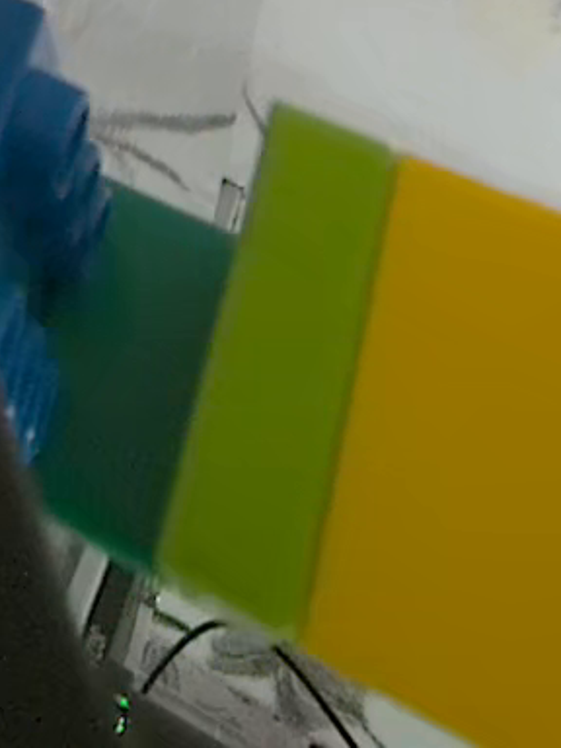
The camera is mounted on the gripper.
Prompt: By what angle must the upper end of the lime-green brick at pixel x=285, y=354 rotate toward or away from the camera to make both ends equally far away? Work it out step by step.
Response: Ends: upper x=340, y=127; lower x=223, y=608
Axis, lower to upper (right, down, forward): x=0.33, y=-0.93, z=0.13
Result: Turn it toward the camera by 8°

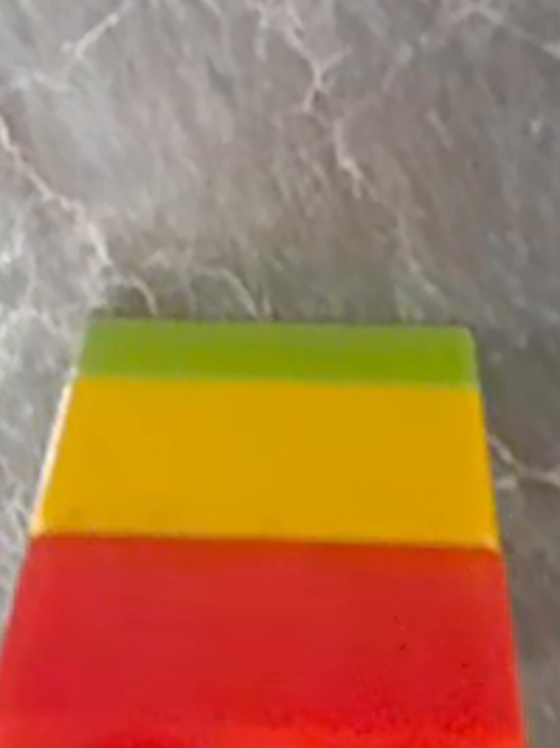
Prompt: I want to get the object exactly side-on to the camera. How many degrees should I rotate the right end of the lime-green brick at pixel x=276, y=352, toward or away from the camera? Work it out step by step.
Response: Ends: right x=474, y=358; left x=80, y=346
Axis, left to right (right, down, forward): x=1.00, y=0.03, z=0.02
Result: Turn it toward the camera by 1°

